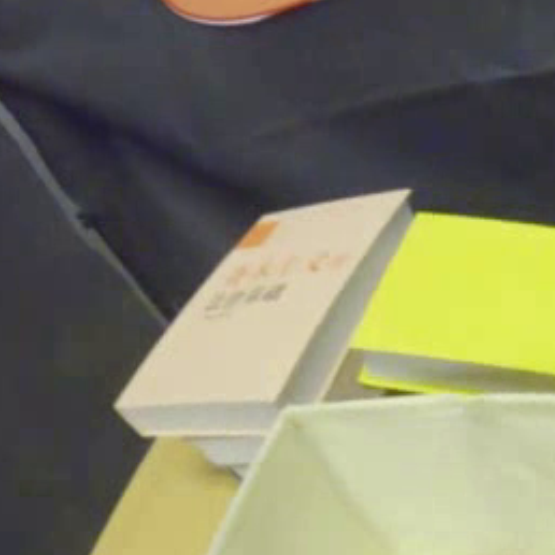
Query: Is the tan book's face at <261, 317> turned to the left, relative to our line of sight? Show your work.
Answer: Normal (right, down, forward): (-0.48, -0.75, -0.45)
Result: Yes
